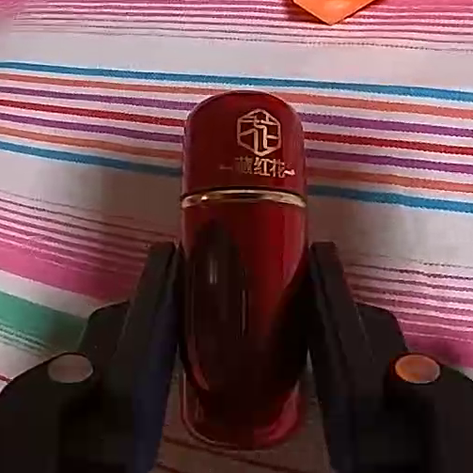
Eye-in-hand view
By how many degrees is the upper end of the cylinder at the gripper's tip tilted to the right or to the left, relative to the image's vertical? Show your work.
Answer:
Ends: upper <246, 91>; lower <238, 448>
Result: 1° to the right
